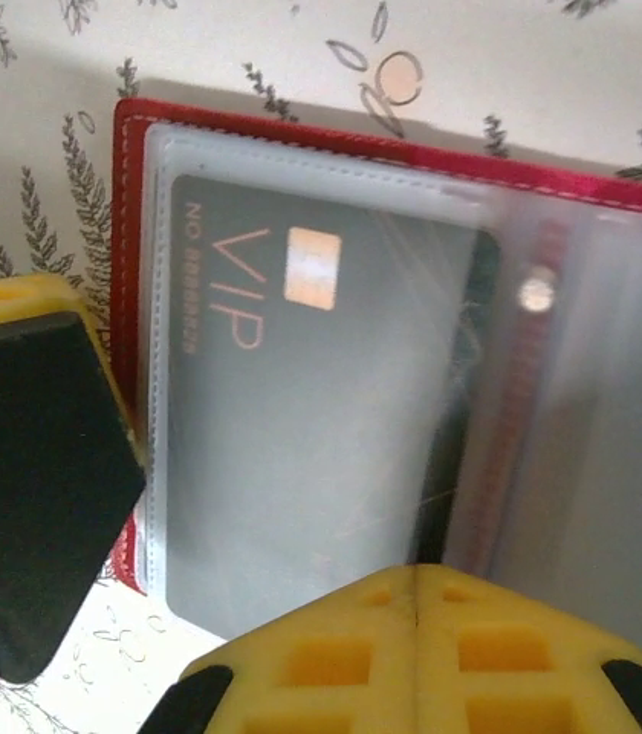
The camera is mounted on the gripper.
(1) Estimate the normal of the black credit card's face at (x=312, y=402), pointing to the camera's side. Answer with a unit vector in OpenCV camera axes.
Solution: [-0.52, 0.23, -0.82]
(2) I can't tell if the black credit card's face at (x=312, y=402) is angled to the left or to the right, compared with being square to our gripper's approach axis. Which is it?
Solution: To the left
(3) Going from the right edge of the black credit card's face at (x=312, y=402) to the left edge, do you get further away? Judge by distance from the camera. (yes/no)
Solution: Yes
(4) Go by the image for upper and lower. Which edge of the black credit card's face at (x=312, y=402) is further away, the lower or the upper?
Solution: The lower edge
